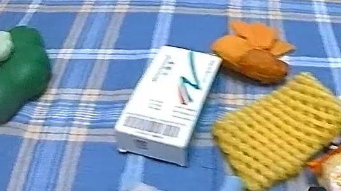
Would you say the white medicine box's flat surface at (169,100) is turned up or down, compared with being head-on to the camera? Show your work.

Normal (right, down, forward): (-0.06, -0.72, -0.69)
Result: up

